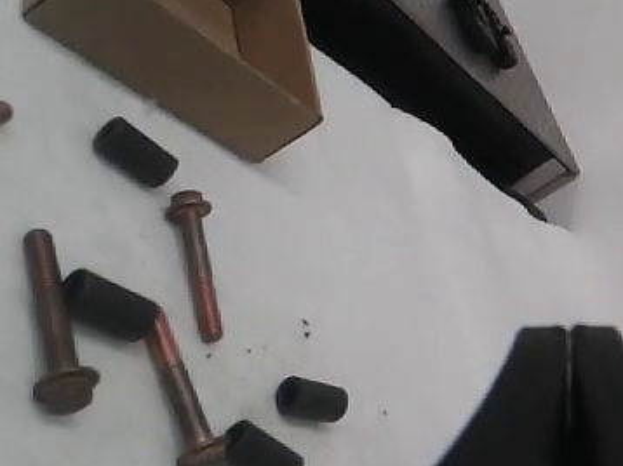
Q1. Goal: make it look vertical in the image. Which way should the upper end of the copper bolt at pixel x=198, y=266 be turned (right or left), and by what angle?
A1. turn it 11° right

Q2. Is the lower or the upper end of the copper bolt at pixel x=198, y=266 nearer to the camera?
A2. the lower end

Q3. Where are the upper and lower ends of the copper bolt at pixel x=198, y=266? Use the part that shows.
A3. x=183, y=191 and x=213, y=342

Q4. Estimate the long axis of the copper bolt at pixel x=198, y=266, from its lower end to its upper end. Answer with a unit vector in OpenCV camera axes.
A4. x=-0.24, y=-0.86, z=0.45

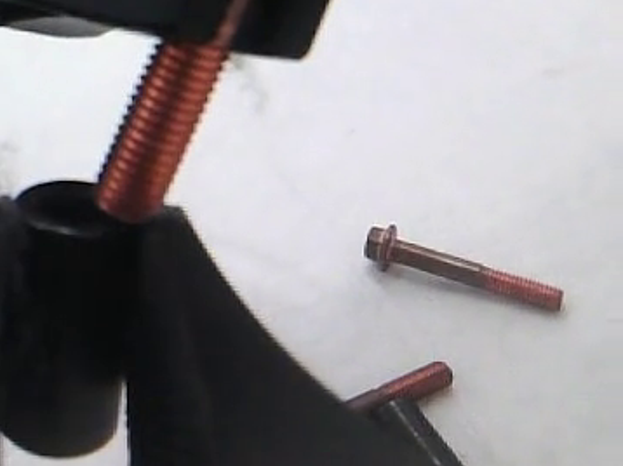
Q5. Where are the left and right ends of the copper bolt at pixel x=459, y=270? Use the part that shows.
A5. x=366, y=241 and x=562, y=302

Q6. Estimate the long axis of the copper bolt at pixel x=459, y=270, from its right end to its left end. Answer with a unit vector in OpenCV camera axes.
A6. x=-0.93, y=-0.27, z=0.25

